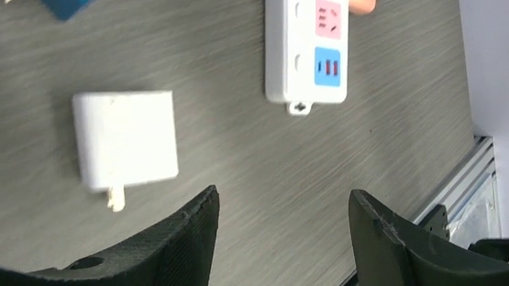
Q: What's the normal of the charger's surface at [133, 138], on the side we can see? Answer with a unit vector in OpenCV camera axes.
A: [0.57, 0.08, -0.82]
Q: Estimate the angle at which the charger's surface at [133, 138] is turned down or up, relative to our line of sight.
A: down by 4°
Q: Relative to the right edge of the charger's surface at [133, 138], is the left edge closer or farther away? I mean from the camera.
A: closer
